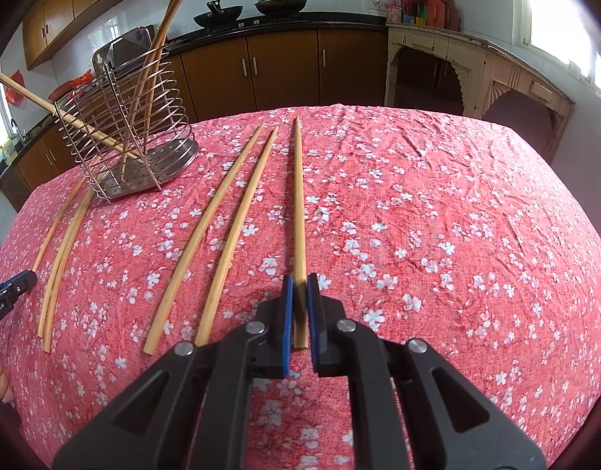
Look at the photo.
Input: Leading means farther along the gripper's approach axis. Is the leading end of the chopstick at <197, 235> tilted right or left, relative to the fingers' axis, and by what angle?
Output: right by 11 degrees
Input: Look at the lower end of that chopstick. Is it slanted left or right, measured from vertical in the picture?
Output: left
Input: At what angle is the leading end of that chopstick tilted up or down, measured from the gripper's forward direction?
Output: up by 35 degrees
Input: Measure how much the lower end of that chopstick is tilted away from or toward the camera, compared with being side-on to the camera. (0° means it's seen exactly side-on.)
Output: toward the camera by 41 degrees
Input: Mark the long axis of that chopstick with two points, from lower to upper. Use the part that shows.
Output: <148, 354> and <264, 124>
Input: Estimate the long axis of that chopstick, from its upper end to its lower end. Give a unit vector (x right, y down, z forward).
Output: x=-0.16, y=0.77, z=-0.61
